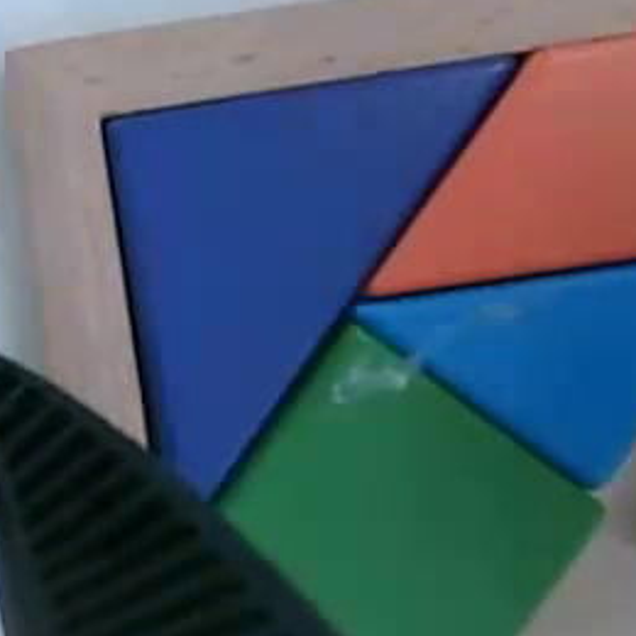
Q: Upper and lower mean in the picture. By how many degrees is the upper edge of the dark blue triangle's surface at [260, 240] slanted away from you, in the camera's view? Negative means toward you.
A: -2
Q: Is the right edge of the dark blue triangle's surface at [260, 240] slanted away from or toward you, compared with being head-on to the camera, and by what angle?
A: 10 degrees away from me
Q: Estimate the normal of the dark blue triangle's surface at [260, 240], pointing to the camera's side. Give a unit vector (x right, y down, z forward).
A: [0.21, 0.10, -0.97]
